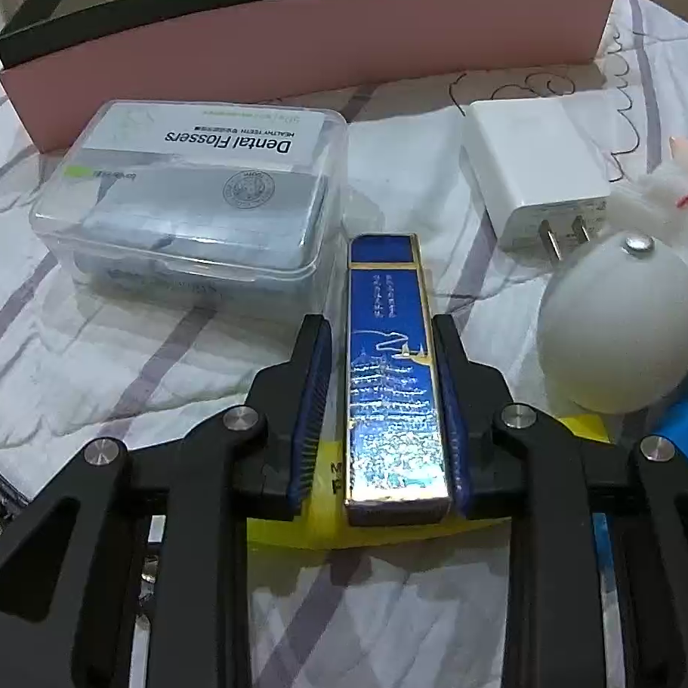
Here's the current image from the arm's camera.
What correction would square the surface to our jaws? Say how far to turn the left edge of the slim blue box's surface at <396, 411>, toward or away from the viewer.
turn it toward the viewer by 4°
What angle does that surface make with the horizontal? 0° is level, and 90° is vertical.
12°
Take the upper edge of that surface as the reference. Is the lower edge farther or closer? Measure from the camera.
closer
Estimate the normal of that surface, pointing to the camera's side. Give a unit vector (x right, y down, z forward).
(-0.11, -0.56, -0.82)
